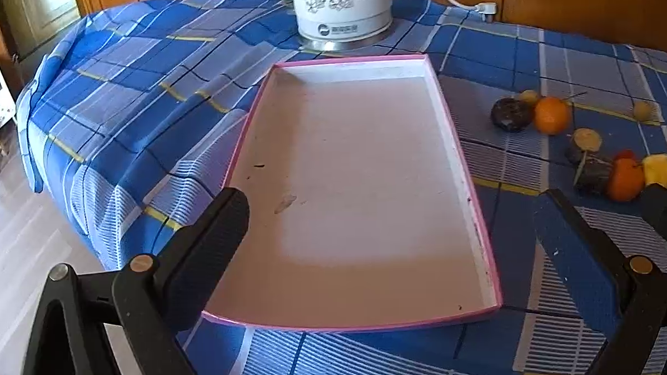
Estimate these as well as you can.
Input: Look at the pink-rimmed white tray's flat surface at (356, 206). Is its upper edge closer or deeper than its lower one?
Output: deeper
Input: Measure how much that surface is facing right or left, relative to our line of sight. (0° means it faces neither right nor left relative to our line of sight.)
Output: left by 7 degrees
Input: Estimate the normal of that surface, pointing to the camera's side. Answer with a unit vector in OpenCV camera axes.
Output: (-0.14, -0.63, -0.76)
